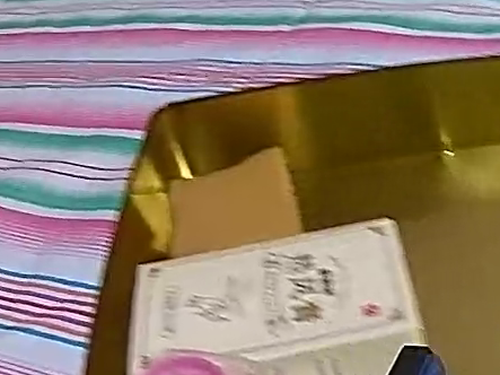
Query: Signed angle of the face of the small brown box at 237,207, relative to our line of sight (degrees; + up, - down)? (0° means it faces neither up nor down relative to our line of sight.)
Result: 49
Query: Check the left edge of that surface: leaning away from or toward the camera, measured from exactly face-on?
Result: Away.
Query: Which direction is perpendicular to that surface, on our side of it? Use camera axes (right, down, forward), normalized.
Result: (-0.14, -0.76, -0.63)
